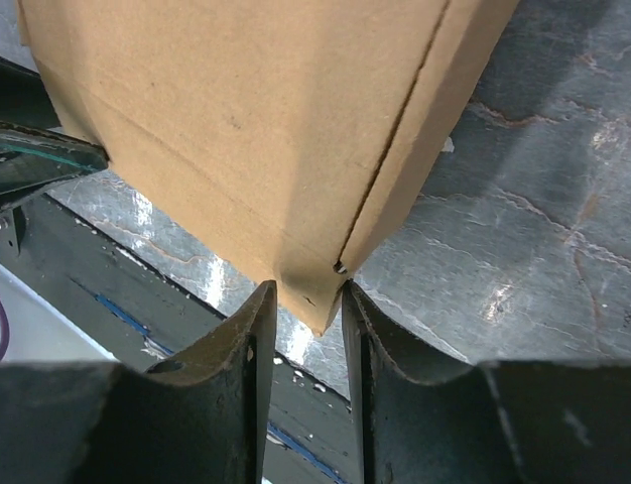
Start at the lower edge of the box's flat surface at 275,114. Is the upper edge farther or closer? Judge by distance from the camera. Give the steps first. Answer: Normal (right, down, forward): (-0.56, 0.41, -0.72)
Result: closer
